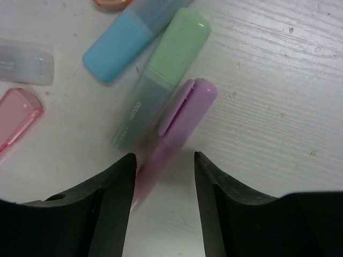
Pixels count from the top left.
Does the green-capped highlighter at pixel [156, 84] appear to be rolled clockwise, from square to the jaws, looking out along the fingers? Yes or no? Yes
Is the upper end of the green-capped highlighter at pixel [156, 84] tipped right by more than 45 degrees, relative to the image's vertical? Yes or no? No
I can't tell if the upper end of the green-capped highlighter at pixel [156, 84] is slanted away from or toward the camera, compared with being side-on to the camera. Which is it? Toward
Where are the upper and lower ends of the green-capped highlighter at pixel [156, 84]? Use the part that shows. [196, 13] and [120, 150]
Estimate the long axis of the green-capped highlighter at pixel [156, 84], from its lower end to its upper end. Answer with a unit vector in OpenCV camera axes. x=0.50, y=-0.81, z=-0.30
